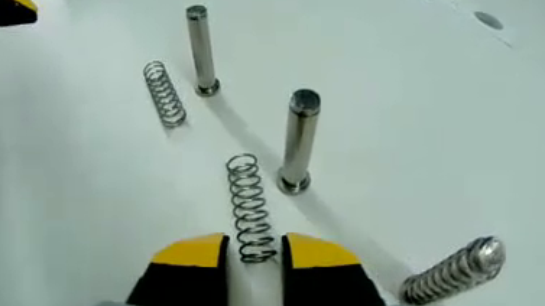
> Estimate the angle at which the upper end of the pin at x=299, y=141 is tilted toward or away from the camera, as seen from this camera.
toward the camera by 55 degrees
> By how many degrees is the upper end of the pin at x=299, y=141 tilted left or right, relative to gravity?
right by 1 degree
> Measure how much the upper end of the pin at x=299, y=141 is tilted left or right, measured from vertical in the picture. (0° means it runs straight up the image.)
right by 9 degrees
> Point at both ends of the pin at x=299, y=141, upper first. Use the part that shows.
x=307, y=89 and x=290, y=193
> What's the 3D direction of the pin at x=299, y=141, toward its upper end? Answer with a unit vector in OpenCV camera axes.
(0.03, -0.57, -0.82)
